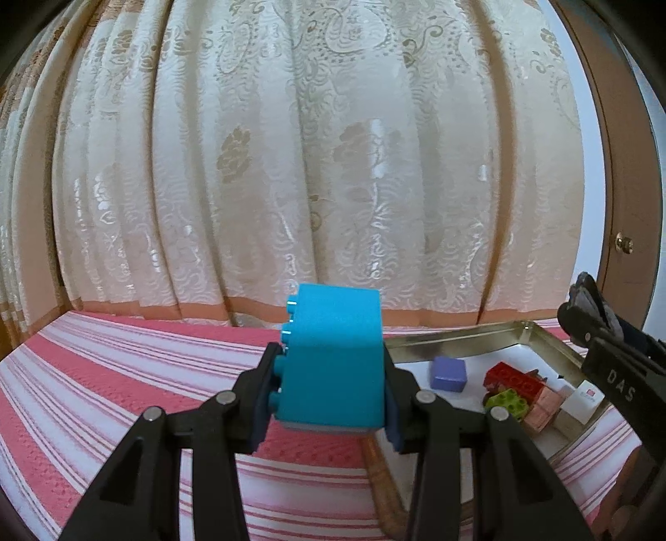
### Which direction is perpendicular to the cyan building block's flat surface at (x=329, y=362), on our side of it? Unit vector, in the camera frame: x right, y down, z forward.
(0.08, -0.68, -0.73)

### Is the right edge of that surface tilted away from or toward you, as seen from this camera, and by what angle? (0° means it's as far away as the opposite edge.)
4 degrees away from me.

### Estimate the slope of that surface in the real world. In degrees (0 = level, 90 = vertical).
30 degrees.

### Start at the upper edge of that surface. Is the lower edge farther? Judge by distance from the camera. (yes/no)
No.

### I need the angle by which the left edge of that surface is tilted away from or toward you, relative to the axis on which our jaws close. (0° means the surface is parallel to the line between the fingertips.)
2 degrees toward me.

